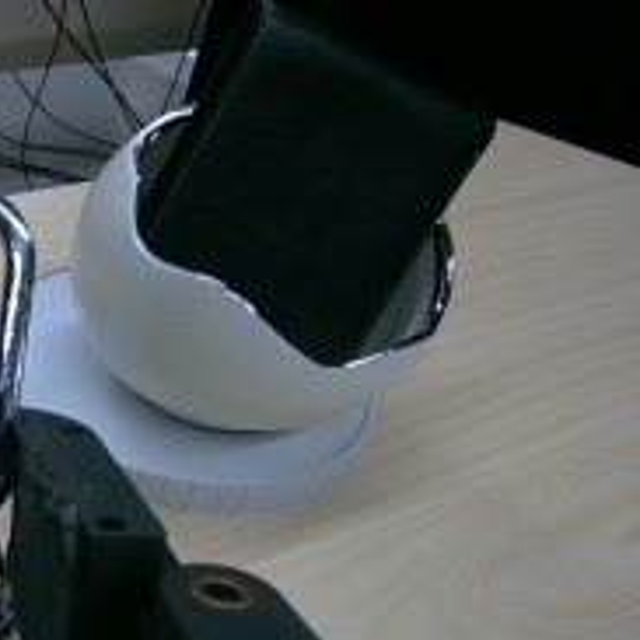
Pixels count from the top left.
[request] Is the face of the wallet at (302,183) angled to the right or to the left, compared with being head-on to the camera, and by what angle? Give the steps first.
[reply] Normal (right, down, forward): [0.48, 0.20, -0.85]
Result: Right by 28 degrees
